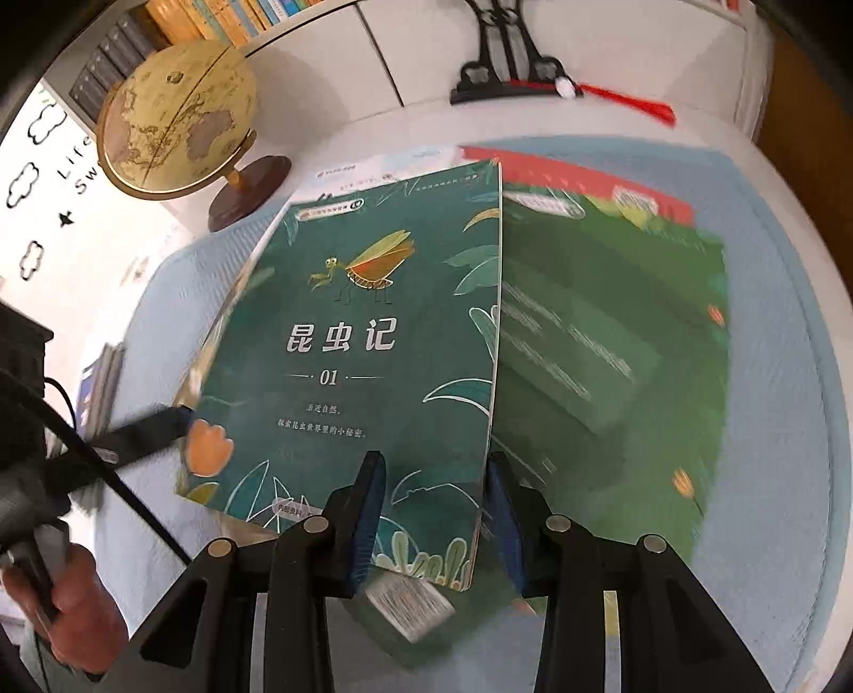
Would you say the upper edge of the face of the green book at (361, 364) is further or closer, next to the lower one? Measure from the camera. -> Further.
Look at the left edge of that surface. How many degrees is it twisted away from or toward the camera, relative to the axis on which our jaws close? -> Away from the camera by 17°.
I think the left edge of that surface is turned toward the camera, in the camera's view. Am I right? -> No.
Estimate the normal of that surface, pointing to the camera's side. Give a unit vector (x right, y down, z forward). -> x=-0.30, y=-0.44, z=-0.84
